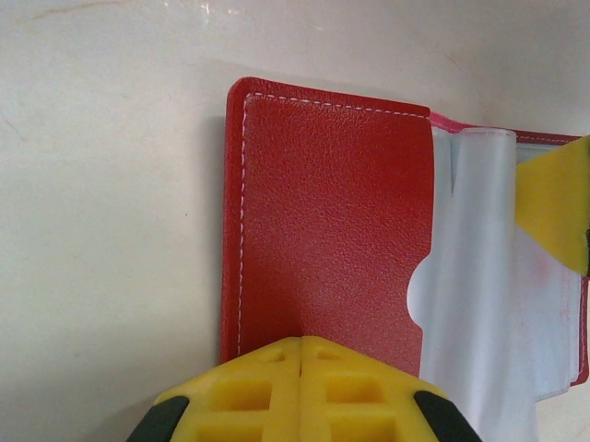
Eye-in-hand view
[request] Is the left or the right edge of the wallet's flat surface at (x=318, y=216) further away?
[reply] right
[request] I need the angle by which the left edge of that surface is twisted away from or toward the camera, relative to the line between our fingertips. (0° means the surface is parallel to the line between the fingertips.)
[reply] toward by 24°
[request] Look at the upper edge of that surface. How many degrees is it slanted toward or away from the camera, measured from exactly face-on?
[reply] toward by 5°
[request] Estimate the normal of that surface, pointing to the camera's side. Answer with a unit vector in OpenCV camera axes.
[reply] x=0.39, y=0.08, z=-0.92
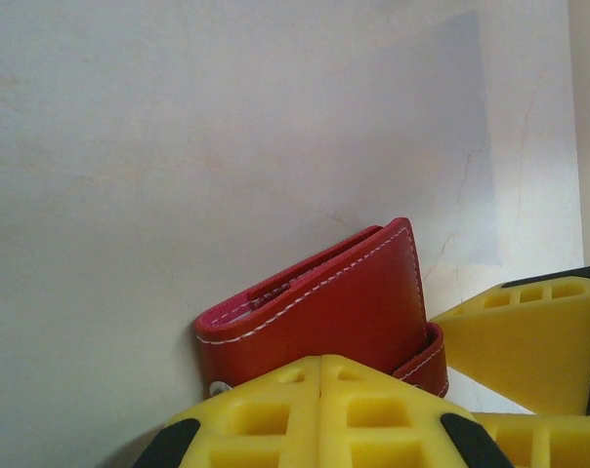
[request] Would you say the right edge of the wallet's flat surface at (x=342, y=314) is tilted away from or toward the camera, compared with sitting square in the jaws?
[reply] away
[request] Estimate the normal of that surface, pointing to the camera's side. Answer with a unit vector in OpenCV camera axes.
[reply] x=0.65, y=0.00, z=-0.76
